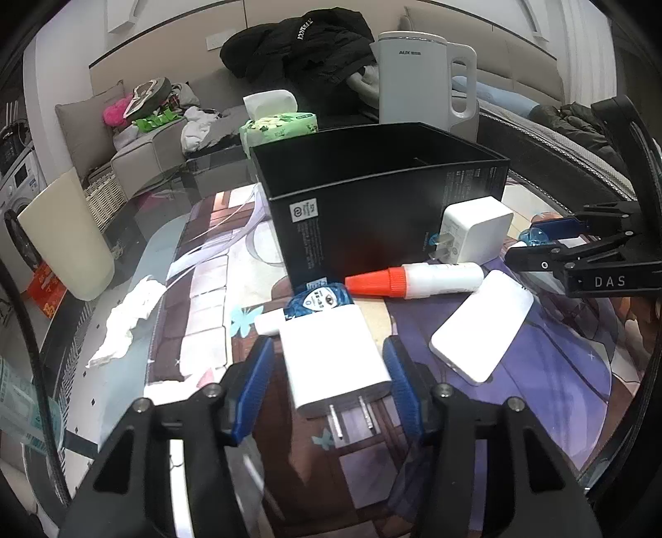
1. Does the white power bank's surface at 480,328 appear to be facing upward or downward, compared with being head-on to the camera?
up
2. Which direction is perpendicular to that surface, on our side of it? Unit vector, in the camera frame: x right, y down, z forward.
(-0.08, -0.71, -0.70)
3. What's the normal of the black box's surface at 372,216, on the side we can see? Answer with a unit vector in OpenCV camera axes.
(0.34, 0.61, -0.71)
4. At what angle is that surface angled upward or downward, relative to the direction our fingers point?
26 deg down
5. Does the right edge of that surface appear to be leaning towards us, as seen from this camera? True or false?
false
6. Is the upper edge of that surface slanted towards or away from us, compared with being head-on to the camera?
towards
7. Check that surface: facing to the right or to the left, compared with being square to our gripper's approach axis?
right
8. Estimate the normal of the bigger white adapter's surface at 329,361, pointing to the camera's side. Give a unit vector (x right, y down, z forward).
(-0.16, -0.77, -0.62)
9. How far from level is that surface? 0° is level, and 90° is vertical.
6 deg
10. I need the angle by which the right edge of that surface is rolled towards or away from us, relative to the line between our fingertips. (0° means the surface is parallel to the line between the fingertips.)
10 deg towards
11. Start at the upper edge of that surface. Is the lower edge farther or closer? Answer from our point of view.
closer
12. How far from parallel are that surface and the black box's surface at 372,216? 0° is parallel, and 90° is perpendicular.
85 deg
